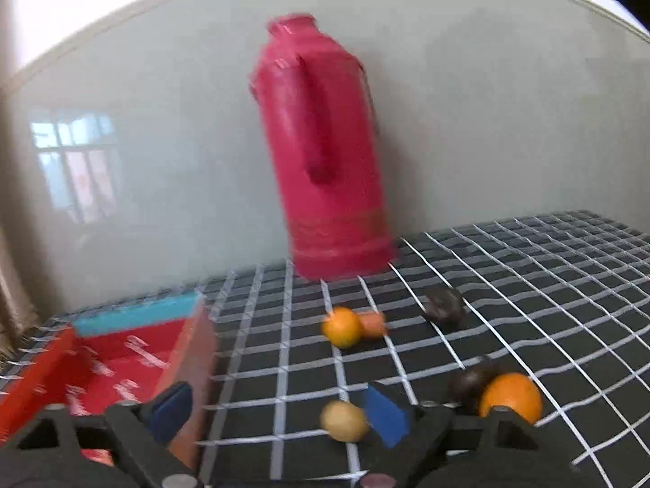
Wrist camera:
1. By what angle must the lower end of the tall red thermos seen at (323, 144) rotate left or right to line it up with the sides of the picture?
turn it left by 12 degrees
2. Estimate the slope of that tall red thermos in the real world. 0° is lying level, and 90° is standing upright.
88 degrees
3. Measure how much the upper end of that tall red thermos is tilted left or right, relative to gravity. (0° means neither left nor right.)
right by 1 degree
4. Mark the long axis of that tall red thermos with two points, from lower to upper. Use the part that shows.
(347, 279) and (291, 14)
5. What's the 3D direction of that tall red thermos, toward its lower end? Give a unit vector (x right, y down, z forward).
(0.17, 0.94, 0.31)
